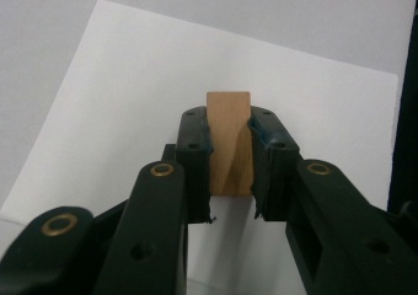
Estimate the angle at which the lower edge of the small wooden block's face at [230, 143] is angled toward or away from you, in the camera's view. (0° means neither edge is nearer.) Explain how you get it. Normal (right, down, forward): (-0.02, -0.06, -1.00)
Result: 4 degrees toward.
